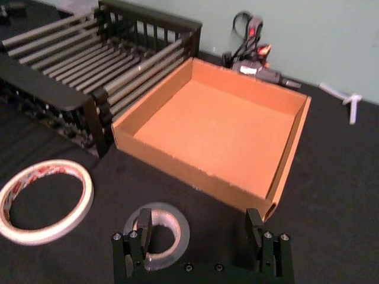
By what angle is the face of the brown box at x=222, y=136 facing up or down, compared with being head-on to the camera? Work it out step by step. Normal (right, down, forward): (0.05, -0.68, -0.73)
Result: up by 45°
